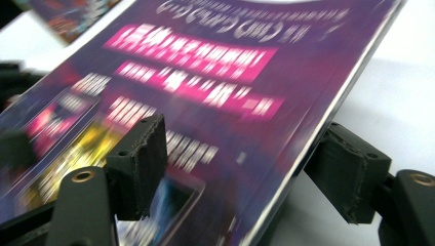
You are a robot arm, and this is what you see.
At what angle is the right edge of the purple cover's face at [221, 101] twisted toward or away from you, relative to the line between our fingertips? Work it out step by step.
Normal (right, down, forward): (-0.25, -0.51, -0.83)
Line between the fingertips: (1.00, 0.01, 0.01)
Result: 15 degrees toward me
